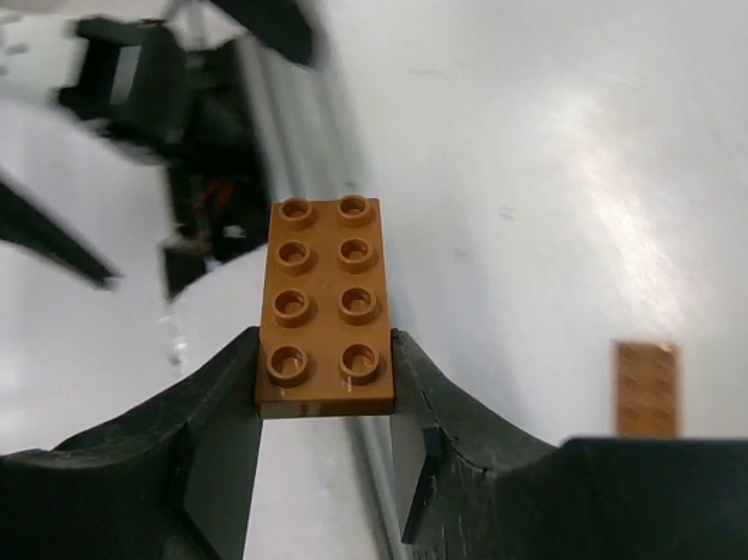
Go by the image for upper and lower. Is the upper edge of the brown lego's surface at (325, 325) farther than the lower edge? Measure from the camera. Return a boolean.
True
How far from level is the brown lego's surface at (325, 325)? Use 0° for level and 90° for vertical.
37 deg
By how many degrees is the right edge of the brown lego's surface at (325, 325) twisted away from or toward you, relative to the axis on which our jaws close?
2 deg toward
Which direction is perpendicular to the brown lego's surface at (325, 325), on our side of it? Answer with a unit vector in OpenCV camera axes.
[-0.01, -0.61, -0.79]
